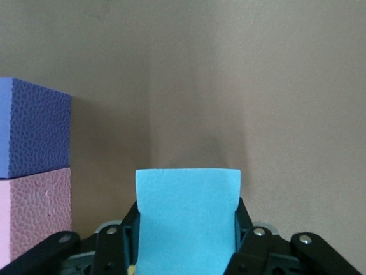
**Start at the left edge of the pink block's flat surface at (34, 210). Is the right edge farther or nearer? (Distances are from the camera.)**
Farther.

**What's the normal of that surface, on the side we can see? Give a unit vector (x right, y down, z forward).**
[0.99, -0.03, -0.15]

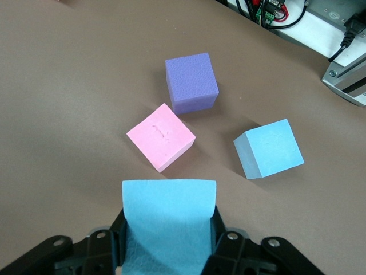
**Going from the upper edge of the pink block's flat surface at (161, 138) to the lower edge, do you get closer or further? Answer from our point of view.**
Closer.

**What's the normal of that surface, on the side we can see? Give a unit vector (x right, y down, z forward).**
[0.02, -0.21, -0.98]

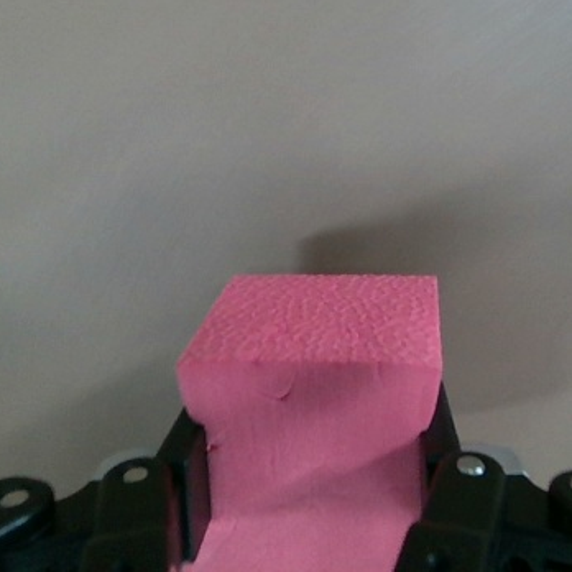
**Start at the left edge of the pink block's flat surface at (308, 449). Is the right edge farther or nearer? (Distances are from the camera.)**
Nearer.

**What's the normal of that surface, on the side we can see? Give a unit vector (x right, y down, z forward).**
[-0.16, 0.33, -0.93]

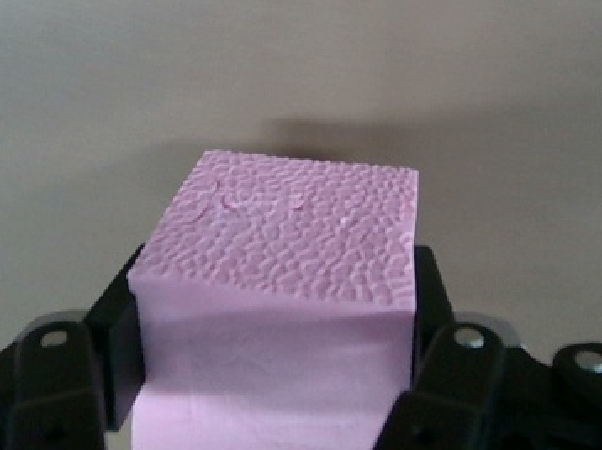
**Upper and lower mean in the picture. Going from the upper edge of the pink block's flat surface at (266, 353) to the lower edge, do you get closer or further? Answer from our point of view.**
Further.

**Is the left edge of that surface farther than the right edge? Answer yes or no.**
Yes.

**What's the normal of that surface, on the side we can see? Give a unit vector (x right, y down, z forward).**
[-0.14, 0.49, -0.86]

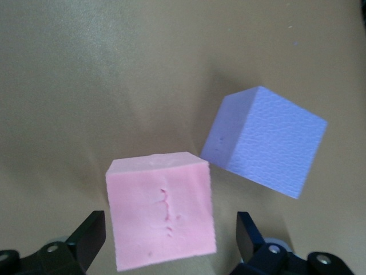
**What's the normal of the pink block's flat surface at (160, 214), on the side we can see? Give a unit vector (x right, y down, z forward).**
[0.21, 0.04, -0.98]

